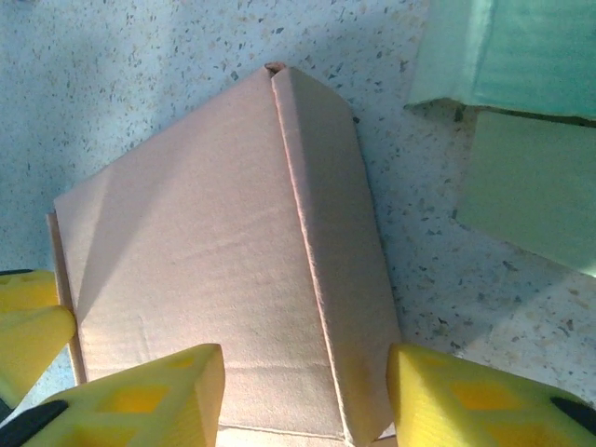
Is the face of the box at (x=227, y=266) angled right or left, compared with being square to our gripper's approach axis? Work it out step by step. Normal (right, down, forward): (-0.57, 0.05, -0.82)
Fingers: (0.01, -0.43, 0.90)
Result: left
